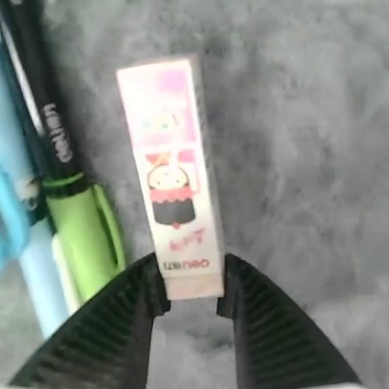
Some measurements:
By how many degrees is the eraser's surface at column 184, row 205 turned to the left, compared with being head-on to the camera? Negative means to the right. 7
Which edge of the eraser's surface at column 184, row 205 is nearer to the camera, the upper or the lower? upper
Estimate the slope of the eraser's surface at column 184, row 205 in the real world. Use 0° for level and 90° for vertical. 4 deg
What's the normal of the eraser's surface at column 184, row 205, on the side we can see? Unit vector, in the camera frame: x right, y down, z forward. x=-0.09, y=0.45, z=-0.89
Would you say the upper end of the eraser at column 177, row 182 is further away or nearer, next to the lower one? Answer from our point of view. nearer
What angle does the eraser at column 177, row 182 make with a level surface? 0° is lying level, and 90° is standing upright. 3 deg
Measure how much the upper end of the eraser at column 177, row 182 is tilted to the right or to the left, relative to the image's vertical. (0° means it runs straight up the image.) left by 9 deg
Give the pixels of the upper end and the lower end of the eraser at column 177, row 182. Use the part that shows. column 159, row 59 and column 195, row 300
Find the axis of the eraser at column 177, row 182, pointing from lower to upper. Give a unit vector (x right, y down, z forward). x=-0.12, y=-0.89, z=-0.43
